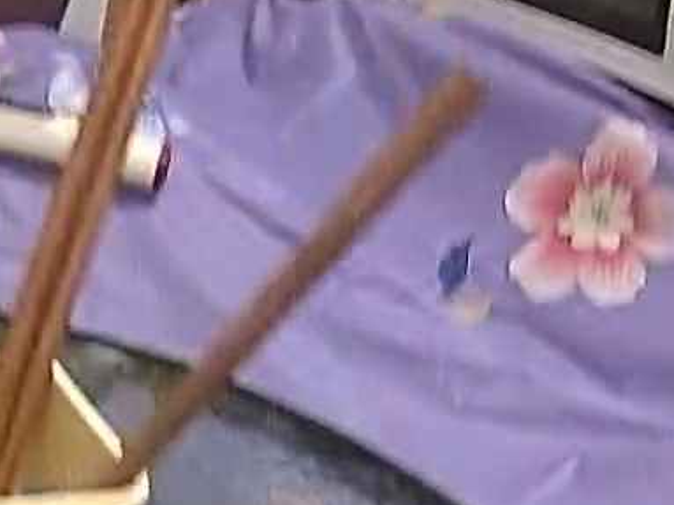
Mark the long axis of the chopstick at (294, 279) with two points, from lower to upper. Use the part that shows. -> (112, 482) and (473, 77)
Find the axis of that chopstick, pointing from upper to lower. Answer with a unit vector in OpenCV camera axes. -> (-0.67, 0.74, 0.10)
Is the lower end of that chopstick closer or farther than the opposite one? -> farther
